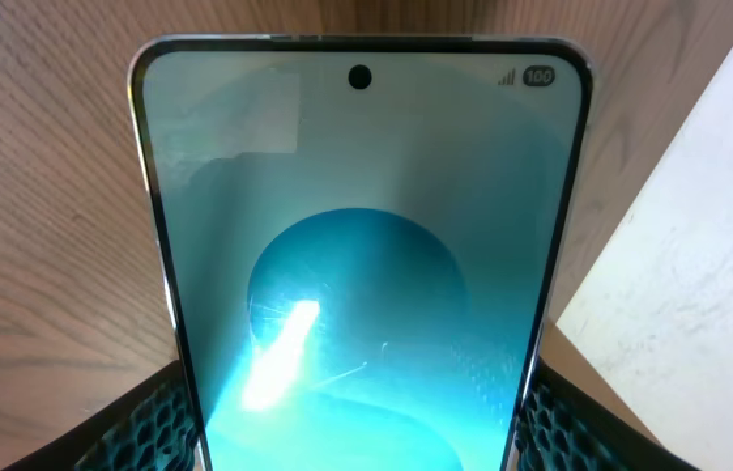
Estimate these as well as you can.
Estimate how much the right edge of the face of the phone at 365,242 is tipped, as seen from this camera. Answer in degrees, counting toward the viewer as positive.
0
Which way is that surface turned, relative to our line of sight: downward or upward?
down
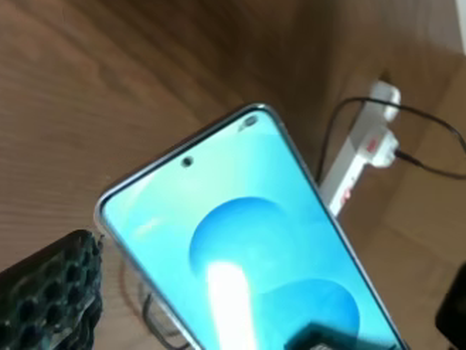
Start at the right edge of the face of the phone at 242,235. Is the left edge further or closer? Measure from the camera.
closer
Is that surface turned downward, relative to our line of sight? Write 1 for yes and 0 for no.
1
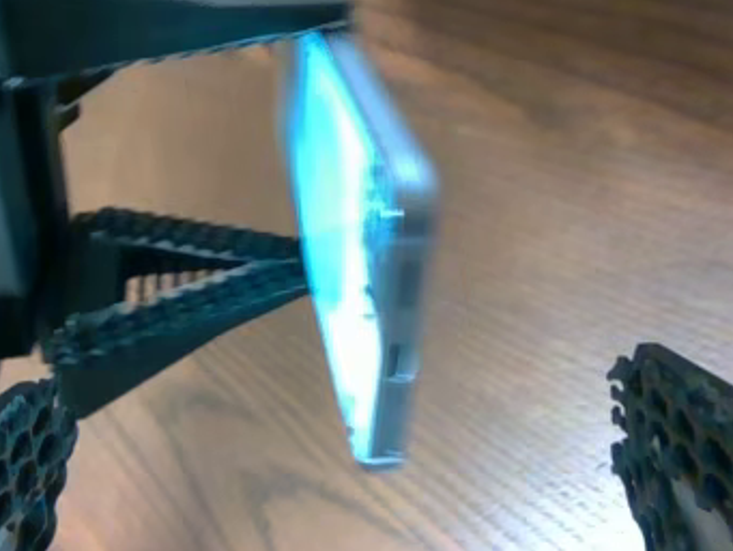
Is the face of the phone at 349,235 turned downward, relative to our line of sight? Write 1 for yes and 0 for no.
1
